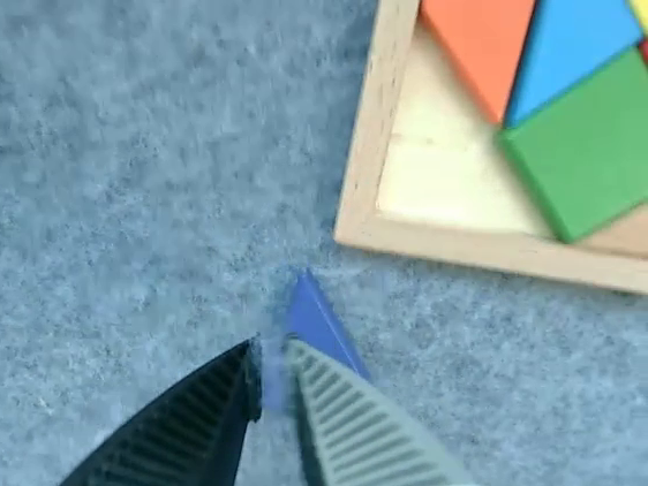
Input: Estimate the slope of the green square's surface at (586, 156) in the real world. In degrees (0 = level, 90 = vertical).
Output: 1 degree.
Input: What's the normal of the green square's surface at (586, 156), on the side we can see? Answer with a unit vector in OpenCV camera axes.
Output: (0.01, 0.23, -0.97)
